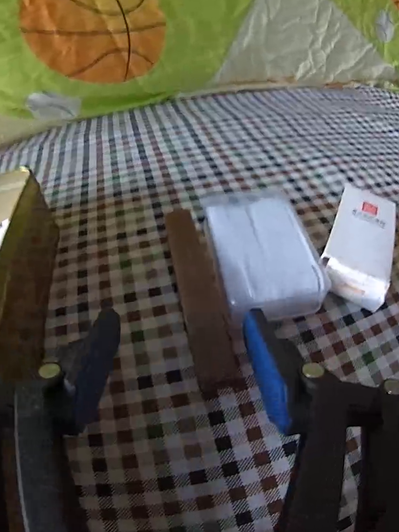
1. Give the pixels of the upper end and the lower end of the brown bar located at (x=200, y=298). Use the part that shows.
(x=176, y=209) and (x=223, y=386)
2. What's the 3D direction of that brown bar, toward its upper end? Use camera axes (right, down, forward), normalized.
x=-0.22, y=-0.77, z=0.60
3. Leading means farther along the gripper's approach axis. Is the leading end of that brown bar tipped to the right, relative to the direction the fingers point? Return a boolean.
False
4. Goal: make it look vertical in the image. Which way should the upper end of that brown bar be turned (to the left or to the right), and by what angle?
Turn it 15 degrees to the right
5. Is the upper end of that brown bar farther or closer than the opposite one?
Farther
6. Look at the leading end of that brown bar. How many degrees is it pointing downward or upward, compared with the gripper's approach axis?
31 degrees upward
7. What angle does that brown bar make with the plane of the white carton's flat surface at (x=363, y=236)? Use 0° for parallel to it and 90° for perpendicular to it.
0 degrees
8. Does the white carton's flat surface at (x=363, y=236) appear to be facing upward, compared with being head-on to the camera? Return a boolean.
True
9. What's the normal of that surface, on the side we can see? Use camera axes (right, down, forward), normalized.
x=-0.01, y=-0.61, z=-0.79
